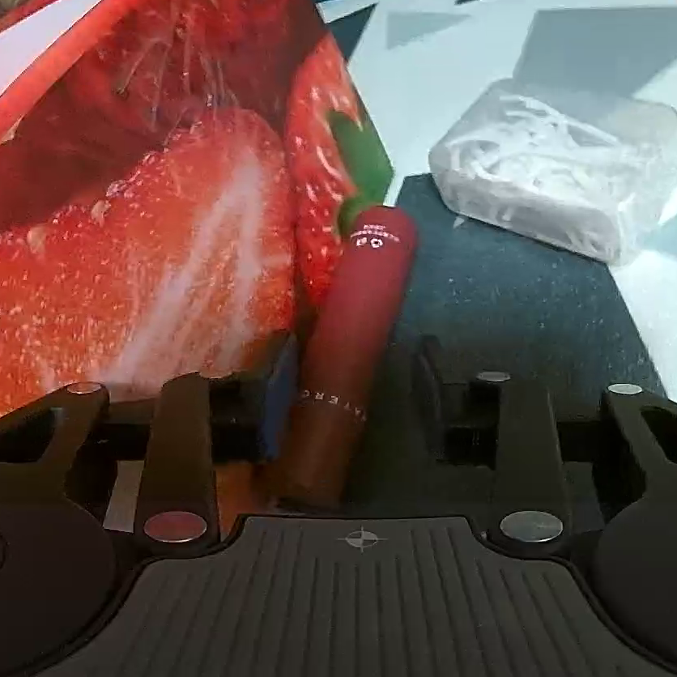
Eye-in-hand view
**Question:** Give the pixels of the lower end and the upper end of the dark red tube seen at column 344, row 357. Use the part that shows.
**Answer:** column 299, row 506 and column 389, row 207

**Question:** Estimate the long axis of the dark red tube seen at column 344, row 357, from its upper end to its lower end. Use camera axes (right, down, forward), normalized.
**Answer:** x=-0.26, y=0.84, z=-0.48

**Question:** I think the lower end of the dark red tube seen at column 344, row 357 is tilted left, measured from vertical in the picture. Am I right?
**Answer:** yep

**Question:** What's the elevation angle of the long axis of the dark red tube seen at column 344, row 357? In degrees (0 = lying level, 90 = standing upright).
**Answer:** 1 deg

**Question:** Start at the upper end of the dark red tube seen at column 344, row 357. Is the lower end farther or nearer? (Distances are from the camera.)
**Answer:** nearer

